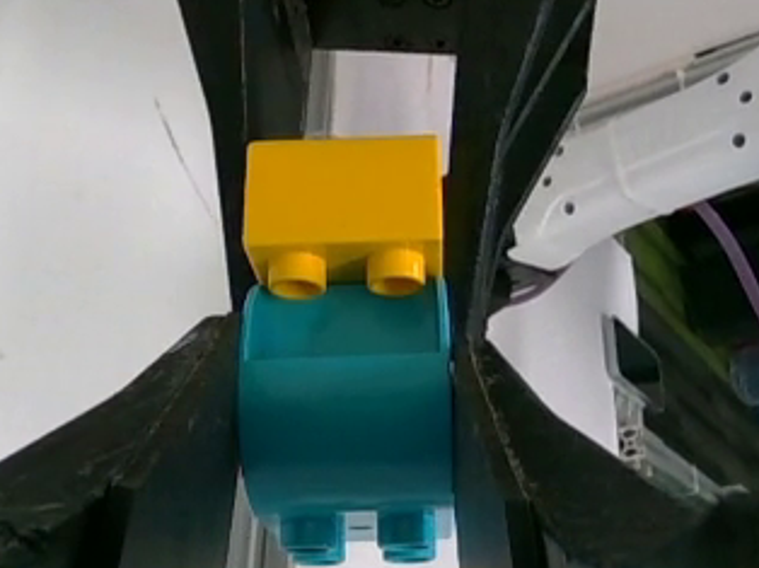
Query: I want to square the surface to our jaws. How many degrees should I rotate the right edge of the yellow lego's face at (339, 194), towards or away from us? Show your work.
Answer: Normal (right, down, forward): x=-0.03, y=-0.39, z=-0.92
Line between the fingertips: x=1.00, y=0.01, z=-0.01
Result: Turn it 1° away from us
